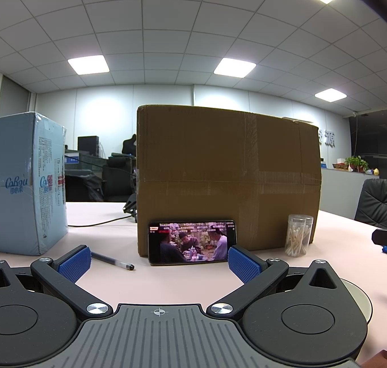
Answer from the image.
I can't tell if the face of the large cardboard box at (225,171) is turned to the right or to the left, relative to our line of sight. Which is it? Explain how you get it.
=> Normal (right, down, forward): (0.20, 0.05, -0.98)
Result: Right
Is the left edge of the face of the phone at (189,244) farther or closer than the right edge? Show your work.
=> Normal (right, down, forward): (0.22, -0.29, -0.93)
Result: Closer
